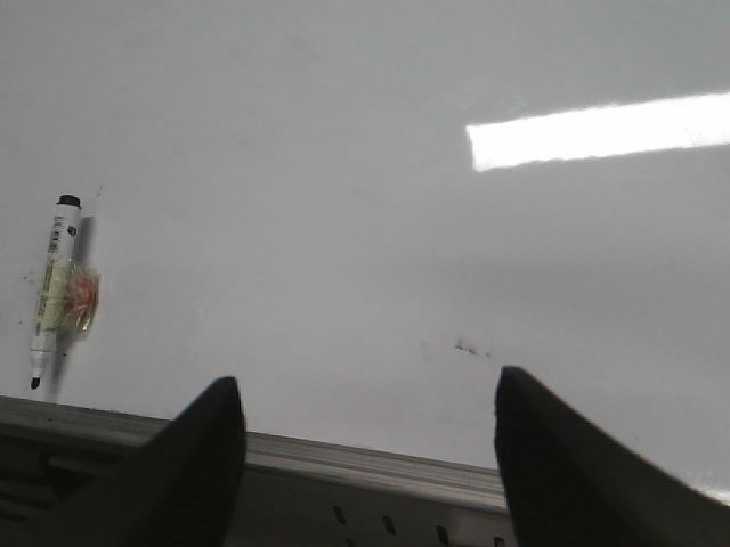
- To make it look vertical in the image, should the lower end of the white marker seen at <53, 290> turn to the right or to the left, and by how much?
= Turn it to the right by 10°.
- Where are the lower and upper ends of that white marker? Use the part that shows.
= <35, 389> and <70, 195>
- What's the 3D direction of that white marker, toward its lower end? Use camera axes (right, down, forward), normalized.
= x=-0.07, y=0.98, z=-0.17
